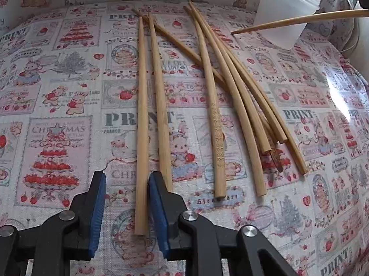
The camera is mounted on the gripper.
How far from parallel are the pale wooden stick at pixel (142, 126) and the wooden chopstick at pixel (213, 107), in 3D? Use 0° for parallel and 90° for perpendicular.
5 degrees
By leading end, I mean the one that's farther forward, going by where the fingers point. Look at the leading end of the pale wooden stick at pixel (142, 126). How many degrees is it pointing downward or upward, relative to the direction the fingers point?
up by 43 degrees
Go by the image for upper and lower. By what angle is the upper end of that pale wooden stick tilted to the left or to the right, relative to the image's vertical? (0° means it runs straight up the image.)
0 degrees
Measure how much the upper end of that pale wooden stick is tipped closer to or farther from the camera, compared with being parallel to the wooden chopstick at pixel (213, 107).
farther by 2 degrees
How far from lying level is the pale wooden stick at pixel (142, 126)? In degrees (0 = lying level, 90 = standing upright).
1 degree
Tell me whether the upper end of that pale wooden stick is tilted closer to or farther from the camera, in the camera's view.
farther
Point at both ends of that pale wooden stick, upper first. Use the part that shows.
(141, 17) and (140, 234)
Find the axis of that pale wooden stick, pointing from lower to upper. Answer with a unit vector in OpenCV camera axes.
x=-0.10, y=-0.88, z=0.47
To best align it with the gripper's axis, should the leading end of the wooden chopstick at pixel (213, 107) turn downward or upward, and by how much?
turn it down by 45 degrees
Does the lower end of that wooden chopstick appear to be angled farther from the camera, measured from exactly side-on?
no
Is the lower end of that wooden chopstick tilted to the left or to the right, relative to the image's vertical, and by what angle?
right by 8 degrees
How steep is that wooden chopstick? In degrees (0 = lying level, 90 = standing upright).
2 degrees
